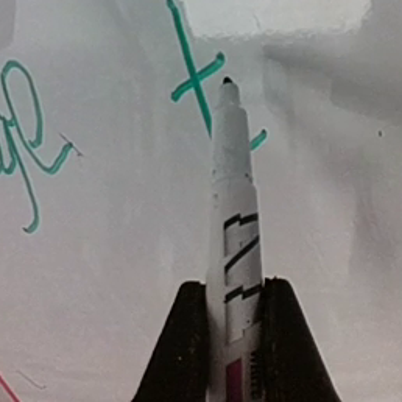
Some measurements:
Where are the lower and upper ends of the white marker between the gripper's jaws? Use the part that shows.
column 237, row 401 and column 231, row 78
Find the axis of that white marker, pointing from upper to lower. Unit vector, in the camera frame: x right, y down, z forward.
(-0.03, 0.78, -0.63)
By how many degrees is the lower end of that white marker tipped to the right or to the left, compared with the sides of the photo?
1 deg to the right
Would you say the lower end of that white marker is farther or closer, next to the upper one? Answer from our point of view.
closer
